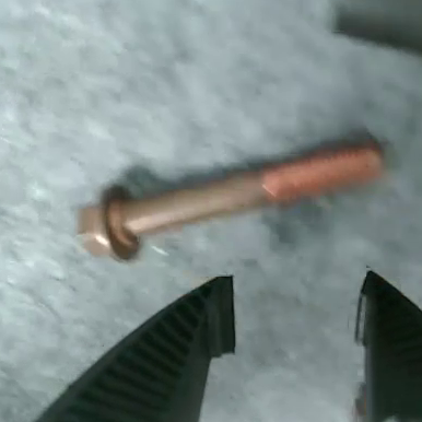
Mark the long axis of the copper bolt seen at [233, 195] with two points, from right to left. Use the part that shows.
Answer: [382, 158] and [78, 233]
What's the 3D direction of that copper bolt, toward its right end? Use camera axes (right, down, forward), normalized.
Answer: x=0.89, y=-0.21, z=-0.41
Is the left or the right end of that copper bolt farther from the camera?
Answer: the left end
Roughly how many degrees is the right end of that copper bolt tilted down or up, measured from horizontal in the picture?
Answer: up by 14 degrees
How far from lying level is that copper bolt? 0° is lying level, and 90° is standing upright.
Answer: 1 degree
